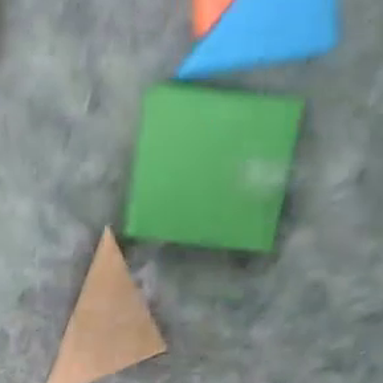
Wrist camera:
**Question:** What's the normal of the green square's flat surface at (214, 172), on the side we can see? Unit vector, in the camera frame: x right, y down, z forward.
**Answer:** x=0.26, y=0.10, z=-0.96

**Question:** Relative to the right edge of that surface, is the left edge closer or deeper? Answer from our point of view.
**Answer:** Closer

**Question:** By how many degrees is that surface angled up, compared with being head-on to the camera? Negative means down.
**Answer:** -5

